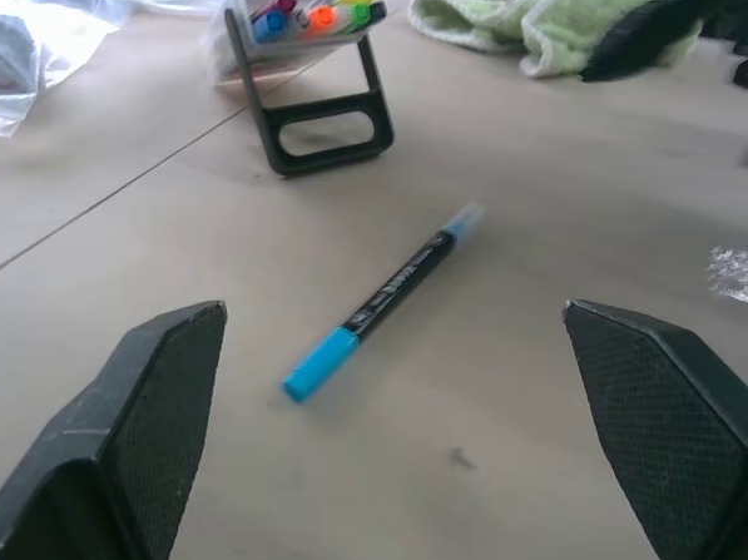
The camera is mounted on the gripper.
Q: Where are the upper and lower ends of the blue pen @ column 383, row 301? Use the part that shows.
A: column 479, row 206 and column 289, row 396
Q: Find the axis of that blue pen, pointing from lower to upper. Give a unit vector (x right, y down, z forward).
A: [0.56, -0.52, 0.64]
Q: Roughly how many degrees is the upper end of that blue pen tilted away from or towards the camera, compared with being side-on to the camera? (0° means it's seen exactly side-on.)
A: 42 deg away.
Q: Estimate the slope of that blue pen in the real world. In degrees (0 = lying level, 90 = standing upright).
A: 0 deg.
